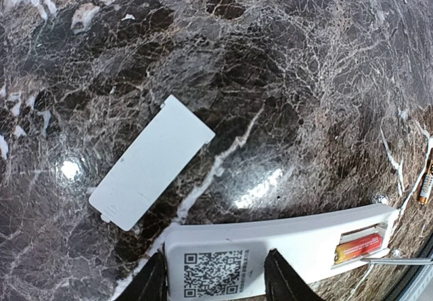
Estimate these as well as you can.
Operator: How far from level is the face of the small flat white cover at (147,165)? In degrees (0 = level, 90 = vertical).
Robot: 1 degree
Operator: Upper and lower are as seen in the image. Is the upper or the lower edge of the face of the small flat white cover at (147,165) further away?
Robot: the lower edge
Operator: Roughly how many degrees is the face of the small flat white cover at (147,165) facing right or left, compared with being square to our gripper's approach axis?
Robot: 15 degrees right
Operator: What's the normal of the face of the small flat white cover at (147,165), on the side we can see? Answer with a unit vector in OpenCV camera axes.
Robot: x=0.25, y=0.09, z=-0.97
